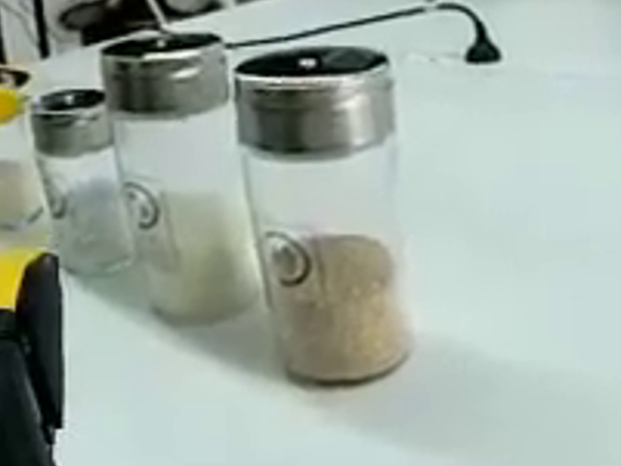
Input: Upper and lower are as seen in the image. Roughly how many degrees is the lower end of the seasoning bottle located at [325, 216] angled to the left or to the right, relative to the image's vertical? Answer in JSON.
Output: {"direction": "right", "degrees": 8}
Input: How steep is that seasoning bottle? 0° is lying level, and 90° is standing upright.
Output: 89 degrees
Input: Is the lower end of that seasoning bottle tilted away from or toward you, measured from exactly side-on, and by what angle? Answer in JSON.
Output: {"direction": "away", "degrees": 30}
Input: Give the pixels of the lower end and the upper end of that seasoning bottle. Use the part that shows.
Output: [352, 382] and [303, 48]
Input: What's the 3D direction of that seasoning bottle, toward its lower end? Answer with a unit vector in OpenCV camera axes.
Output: [0.12, 0.86, 0.49]
